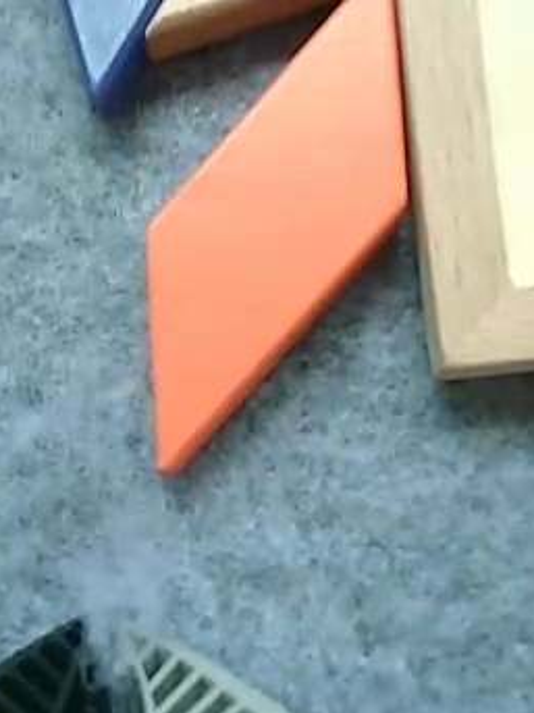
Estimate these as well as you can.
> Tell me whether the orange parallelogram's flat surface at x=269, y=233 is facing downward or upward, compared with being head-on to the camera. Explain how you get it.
Normal (right, down, forward): x=-0.01, y=-0.22, z=-0.98
Result: Up
